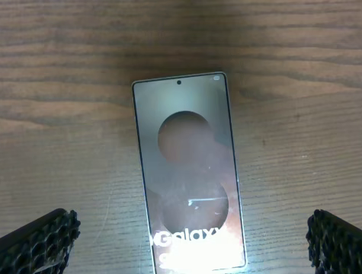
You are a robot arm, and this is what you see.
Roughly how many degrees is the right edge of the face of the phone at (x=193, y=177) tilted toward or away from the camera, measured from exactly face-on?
3 deg away from the camera
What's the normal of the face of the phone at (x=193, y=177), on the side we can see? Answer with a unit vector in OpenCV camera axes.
(0.00, 0.03, -1.00)
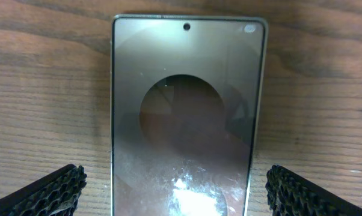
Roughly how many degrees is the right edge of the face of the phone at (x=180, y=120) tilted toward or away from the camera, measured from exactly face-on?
0 deg
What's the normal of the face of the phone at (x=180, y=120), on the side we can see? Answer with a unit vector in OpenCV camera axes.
(0.01, 0.16, -0.99)
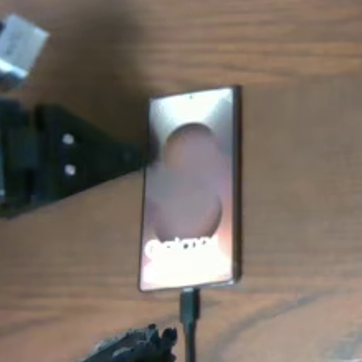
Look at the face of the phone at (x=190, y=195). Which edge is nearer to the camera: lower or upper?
The lower edge
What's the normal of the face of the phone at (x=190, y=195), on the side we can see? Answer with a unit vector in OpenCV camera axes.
(-0.48, -0.29, -0.83)
